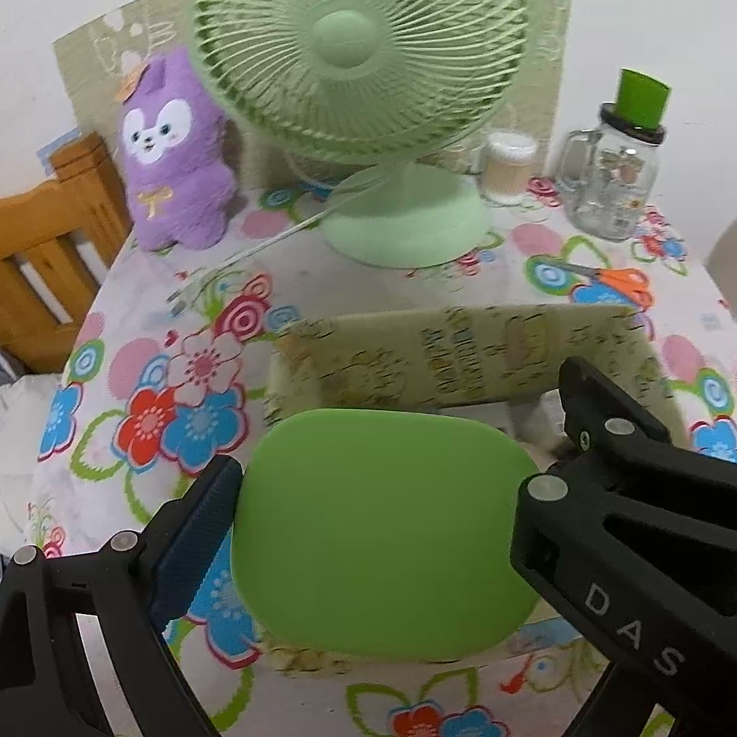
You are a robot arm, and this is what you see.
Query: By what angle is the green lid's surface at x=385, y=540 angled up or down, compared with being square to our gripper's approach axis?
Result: Up by 42°.
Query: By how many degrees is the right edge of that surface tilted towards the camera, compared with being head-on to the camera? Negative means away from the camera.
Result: 0
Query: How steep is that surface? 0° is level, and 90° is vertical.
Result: 9°.
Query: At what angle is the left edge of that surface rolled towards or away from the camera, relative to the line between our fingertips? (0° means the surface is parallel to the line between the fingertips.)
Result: 0°.
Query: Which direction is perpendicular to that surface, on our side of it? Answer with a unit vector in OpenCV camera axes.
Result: (-0.03, -0.41, -0.91)
